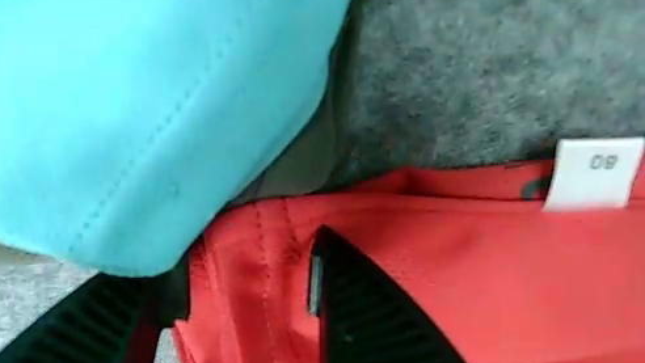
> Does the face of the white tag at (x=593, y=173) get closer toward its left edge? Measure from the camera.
yes
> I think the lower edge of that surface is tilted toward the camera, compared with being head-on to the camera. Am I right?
no
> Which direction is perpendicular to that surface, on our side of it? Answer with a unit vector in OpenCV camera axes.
[0.08, 0.45, -0.89]
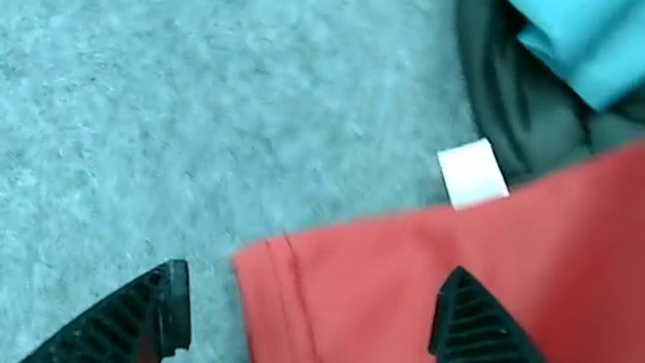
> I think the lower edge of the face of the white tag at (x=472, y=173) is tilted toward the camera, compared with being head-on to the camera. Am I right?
yes
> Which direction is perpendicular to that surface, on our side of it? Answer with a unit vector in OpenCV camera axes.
[0.02, -0.16, -0.99]
